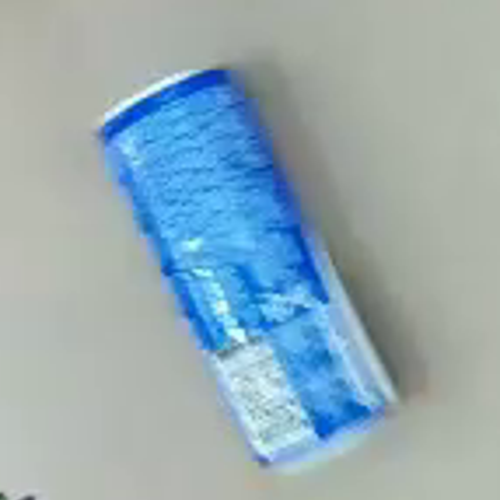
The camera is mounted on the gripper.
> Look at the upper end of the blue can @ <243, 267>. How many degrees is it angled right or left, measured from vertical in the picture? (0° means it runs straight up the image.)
left by 27 deg
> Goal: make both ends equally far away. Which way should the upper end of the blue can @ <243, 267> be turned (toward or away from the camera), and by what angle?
turn it toward the camera by 1 deg
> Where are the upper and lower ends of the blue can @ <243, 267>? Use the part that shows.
<154, 86> and <335, 448>
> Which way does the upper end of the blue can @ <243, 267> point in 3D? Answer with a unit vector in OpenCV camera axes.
(-0.45, -0.89, 0.03)
